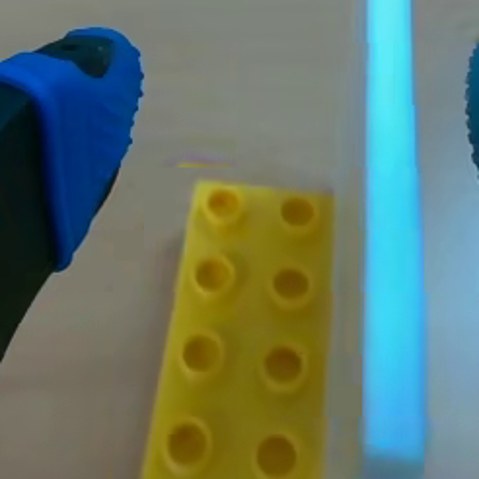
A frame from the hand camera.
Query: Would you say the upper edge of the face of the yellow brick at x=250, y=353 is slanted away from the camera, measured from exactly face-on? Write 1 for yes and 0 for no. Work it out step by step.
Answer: Normal (right, down, forward): (-0.02, -0.41, -0.91)
Result: 1
